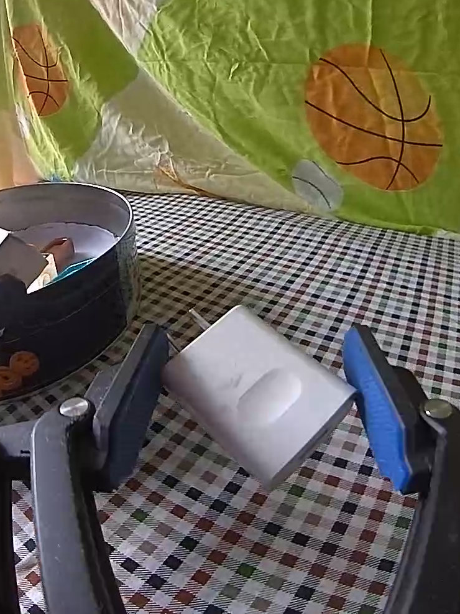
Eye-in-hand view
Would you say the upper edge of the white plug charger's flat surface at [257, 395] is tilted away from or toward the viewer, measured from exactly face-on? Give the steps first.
Normal (right, down, forward): [-0.22, -0.53, -0.82]
Result: Away.
